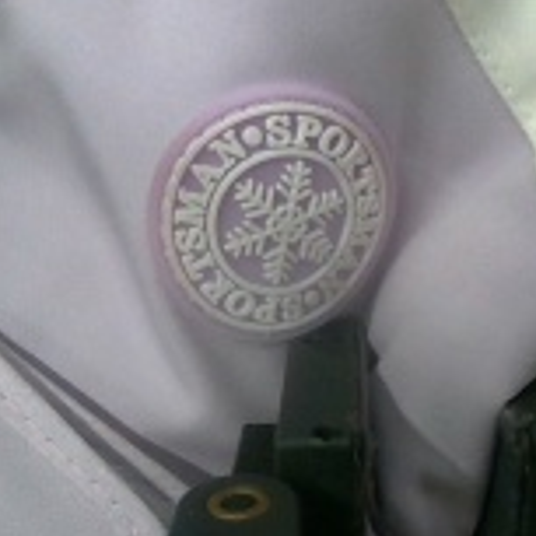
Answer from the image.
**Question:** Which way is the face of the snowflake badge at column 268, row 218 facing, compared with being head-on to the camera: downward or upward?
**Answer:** Down

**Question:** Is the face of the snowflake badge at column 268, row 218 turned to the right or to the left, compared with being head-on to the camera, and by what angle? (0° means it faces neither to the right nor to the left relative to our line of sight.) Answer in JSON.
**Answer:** {"direction": "right", "degrees": 6}

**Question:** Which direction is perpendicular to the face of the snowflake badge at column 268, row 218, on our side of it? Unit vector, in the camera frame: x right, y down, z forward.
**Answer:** [0.10, 0.33, -0.94]

